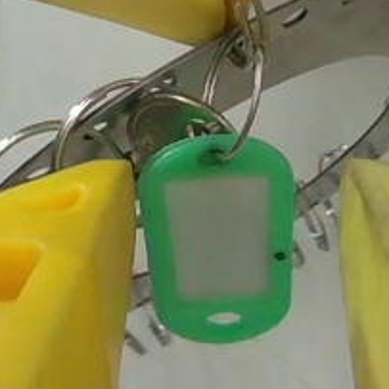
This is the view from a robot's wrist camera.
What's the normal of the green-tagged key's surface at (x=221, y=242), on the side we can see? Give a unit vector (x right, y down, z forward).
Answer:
(0.01, 0.61, -0.79)
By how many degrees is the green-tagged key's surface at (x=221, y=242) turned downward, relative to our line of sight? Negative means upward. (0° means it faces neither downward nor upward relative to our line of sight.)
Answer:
41
